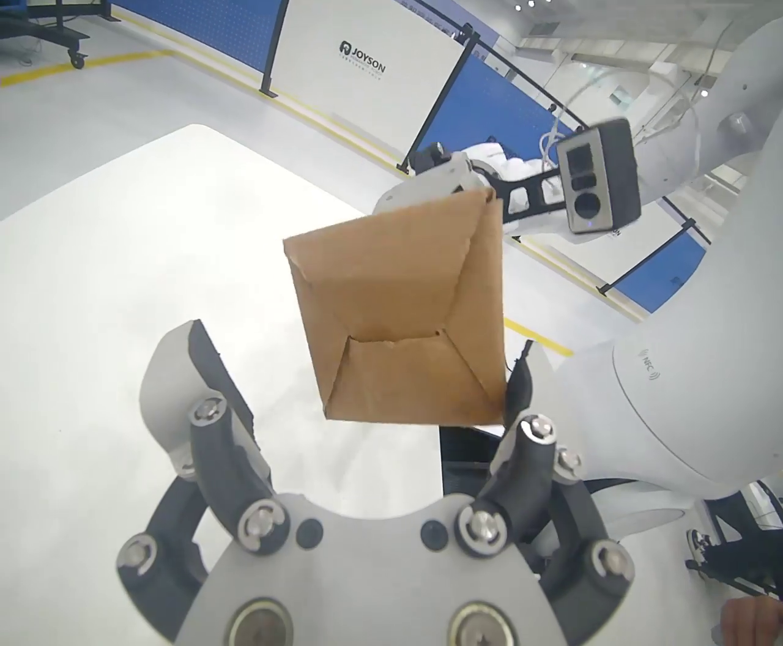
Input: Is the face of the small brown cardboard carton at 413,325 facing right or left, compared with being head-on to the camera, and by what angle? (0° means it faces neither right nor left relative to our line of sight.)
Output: 9° left
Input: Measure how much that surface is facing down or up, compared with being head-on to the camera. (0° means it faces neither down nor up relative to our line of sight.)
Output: 22° down
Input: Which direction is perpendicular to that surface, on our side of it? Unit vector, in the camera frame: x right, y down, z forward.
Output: [-0.22, 0.37, -0.90]
